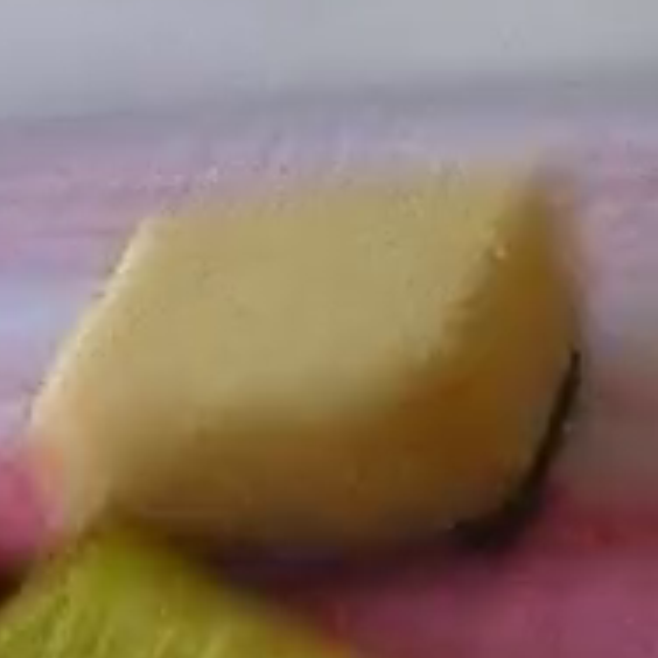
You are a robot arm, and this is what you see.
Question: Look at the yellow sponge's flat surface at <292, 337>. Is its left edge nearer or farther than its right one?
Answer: farther

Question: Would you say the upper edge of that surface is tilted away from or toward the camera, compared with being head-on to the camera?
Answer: away

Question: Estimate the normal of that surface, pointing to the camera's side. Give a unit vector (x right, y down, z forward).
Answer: (-0.34, -0.78, -0.53)

